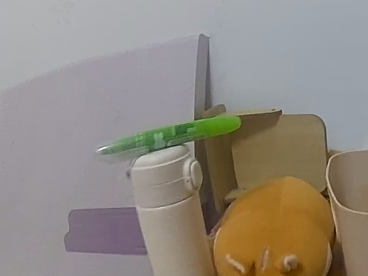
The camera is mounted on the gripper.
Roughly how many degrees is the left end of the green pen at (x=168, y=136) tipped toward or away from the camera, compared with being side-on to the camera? Toward the camera by 5 degrees
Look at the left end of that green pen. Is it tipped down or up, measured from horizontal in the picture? Down
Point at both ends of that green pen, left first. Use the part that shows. (x=97, y=154) and (x=241, y=122)
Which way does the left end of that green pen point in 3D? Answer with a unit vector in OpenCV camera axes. x=-0.98, y=0.17, z=-0.12
